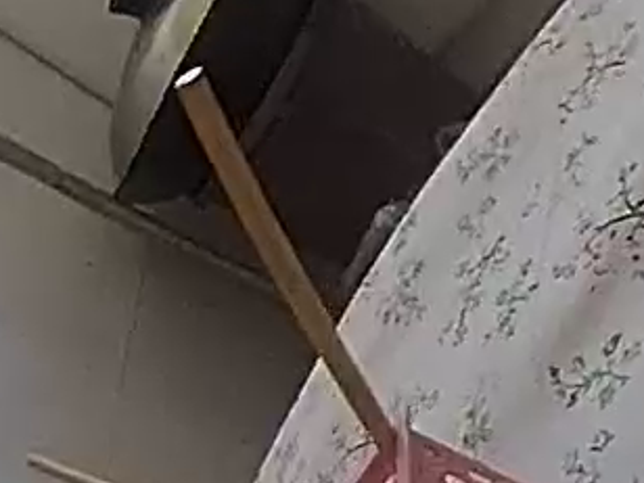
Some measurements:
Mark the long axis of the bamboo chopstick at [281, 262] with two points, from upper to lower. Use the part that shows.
[185, 73] and [390, 445]

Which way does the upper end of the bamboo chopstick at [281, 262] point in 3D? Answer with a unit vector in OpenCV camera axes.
x=-0.46, y=-0.77, z=-0.43

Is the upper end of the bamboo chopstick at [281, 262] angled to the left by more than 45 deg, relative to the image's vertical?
no

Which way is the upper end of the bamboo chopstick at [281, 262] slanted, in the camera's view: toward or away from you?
toward

